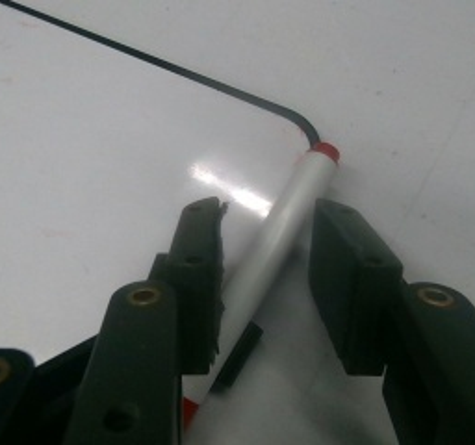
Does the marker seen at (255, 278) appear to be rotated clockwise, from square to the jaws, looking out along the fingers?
yes
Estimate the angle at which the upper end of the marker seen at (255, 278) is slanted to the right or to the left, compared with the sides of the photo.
right by 27°
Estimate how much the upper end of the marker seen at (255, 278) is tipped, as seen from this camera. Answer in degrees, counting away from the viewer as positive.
17
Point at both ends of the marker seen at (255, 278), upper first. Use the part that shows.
(326, 143) and (180, 424)
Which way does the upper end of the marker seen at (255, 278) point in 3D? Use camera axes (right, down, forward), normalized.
x=0.46, y=-0.82, z=0.35
